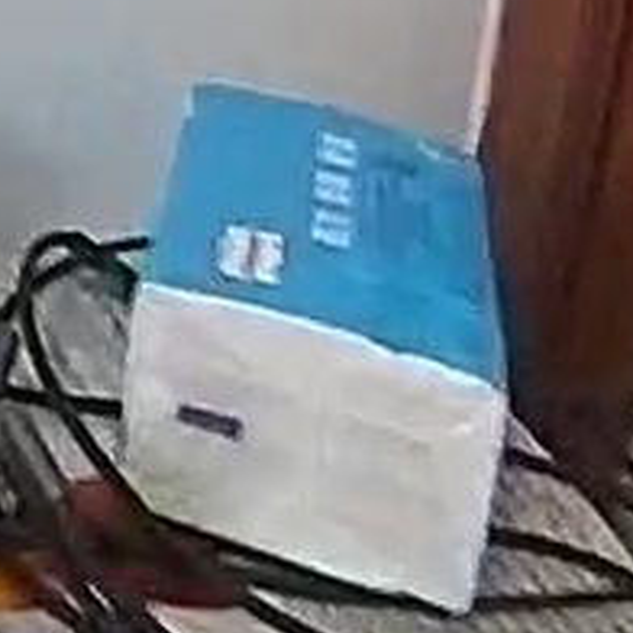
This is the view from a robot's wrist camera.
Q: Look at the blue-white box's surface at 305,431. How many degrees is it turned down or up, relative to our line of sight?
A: down by 23°
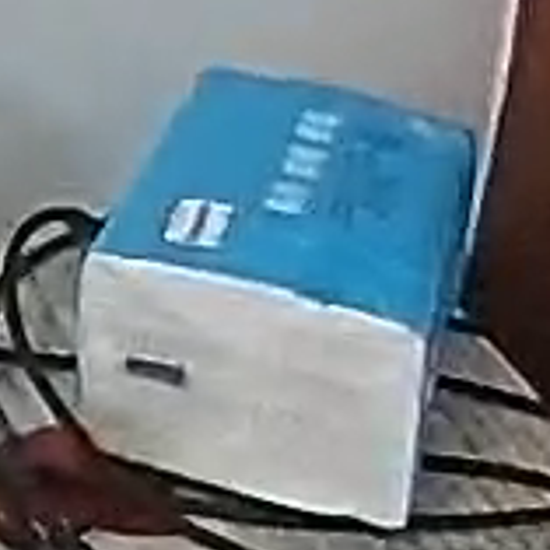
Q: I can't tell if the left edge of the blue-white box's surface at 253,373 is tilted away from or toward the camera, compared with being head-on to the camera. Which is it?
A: away from the camera
